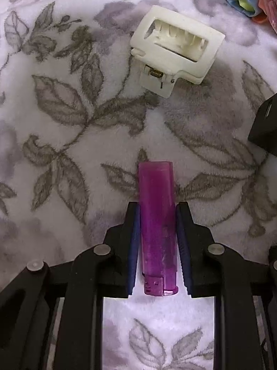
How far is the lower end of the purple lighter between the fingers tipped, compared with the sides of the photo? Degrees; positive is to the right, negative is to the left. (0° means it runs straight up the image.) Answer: 3
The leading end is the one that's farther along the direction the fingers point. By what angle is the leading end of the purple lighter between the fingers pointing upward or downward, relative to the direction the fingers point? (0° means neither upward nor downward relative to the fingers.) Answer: upward by 67 degrees
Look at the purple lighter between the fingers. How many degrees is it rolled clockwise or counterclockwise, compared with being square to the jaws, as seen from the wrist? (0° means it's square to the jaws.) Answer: counterclockwise by 3 degrees
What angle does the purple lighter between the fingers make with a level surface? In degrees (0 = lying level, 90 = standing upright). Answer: 2 degrees
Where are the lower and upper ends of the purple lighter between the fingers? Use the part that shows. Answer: <161, 295> and <154, 161>
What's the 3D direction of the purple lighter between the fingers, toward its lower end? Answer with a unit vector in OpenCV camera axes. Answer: (0.05, 1.00, 0.01)
